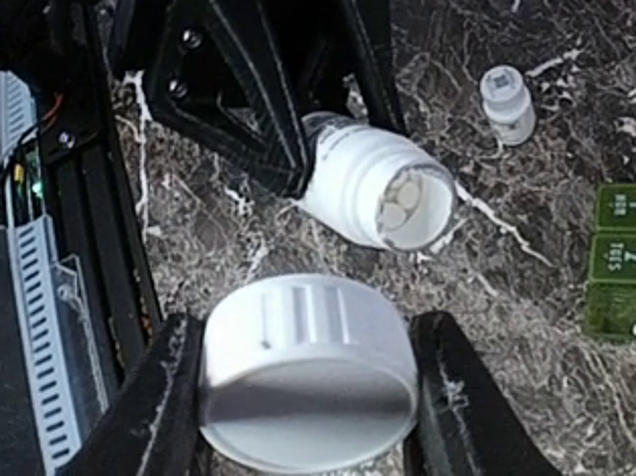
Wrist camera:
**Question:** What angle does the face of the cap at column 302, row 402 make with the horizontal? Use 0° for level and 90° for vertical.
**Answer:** 67 degrees

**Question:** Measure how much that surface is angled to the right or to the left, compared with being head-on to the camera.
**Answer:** right by 5 degrees

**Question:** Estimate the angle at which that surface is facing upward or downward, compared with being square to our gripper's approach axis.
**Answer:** up by 4 degrees

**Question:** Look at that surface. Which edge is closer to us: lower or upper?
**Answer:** upper

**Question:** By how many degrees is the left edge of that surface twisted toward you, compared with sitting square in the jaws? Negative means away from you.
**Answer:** 3

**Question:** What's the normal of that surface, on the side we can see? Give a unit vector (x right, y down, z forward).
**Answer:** x=0.07, y=0.67, z=-0.74

